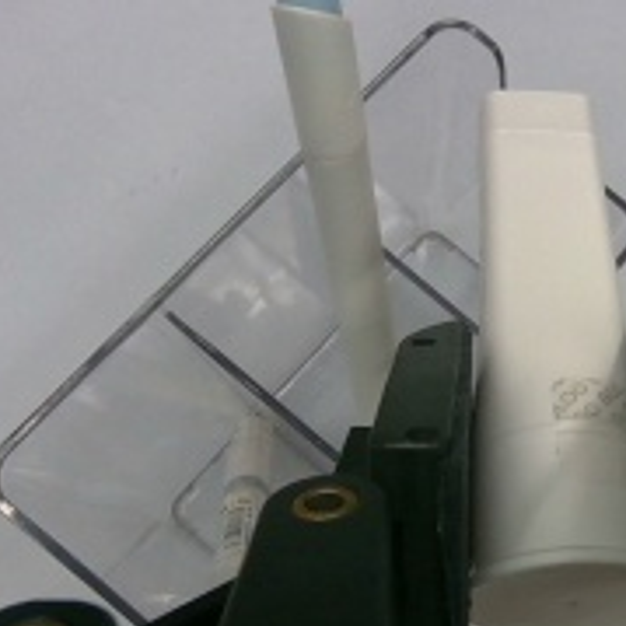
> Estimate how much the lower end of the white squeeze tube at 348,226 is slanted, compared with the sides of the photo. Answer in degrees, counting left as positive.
-11
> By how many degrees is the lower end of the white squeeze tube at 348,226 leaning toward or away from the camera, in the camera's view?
42° away from the camera
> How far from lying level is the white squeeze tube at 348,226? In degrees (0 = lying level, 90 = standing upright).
64°
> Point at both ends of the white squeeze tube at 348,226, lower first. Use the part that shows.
386,421 and 305,2
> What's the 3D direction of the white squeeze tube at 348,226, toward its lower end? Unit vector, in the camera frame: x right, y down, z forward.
[0.17, 0.69, 0.70]
